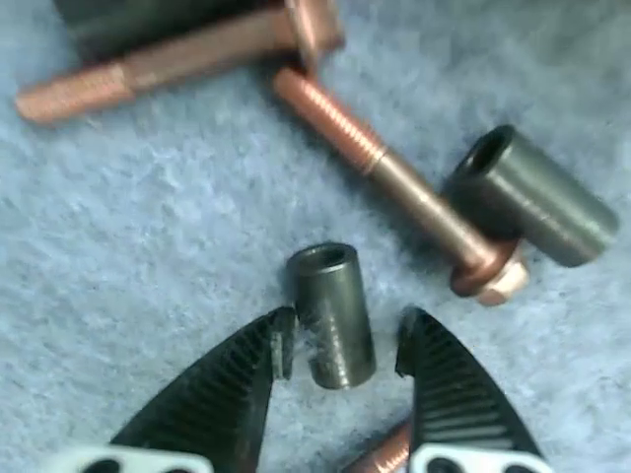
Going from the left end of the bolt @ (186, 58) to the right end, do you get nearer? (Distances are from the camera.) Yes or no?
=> Yes.
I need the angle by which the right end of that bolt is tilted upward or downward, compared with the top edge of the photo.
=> Up by 17°.
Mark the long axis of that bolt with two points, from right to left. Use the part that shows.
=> (338, 13) and (18, 110)
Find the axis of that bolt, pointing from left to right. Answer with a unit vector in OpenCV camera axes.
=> x=0.96, y=-0.19, z=-0.21
